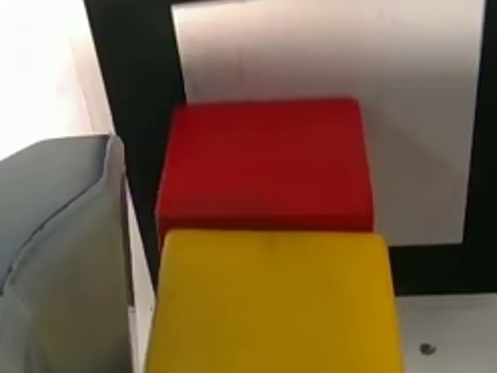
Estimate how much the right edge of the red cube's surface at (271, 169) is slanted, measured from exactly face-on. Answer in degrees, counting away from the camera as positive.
-2
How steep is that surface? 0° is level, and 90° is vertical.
89°.
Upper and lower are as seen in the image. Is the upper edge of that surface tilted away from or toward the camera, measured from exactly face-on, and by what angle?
53° away.
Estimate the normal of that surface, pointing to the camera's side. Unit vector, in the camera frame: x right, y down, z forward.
[-0.04, -0.78, -0.62]
